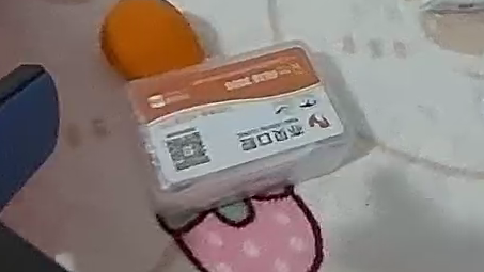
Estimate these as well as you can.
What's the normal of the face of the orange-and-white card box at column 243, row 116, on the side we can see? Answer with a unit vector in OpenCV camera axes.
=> x=0.11, y=-0.44, z=-0.89
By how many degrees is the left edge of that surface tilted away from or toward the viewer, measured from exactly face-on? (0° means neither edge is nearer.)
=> 7 degrees toward the viewer.
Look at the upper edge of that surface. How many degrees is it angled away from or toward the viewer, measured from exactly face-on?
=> 28 degrees away from the viewer.
